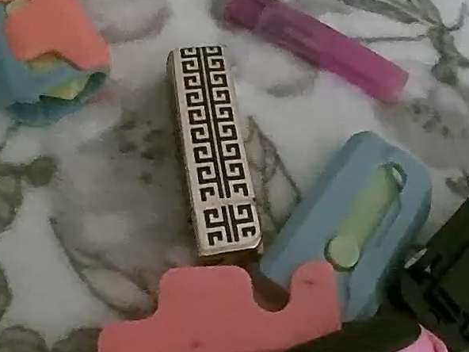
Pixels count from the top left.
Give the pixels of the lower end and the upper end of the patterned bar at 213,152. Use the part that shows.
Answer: 236,260 and 193,45
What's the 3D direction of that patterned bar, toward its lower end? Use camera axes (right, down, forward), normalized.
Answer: x=0.21, y=0.88, z=-0.42
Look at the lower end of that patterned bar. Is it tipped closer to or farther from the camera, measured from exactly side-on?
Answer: Closer to the camera.
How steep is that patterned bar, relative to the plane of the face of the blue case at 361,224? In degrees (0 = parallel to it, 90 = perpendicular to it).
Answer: 4°.
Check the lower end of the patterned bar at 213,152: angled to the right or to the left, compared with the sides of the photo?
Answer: To the right.
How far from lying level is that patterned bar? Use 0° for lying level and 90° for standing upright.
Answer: 0°.
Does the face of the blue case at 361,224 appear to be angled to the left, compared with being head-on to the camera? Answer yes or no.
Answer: No.
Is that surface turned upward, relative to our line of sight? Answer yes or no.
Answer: Yes.
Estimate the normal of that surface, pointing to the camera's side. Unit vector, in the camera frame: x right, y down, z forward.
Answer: x=0.13, y=-0.52, z=-0.85
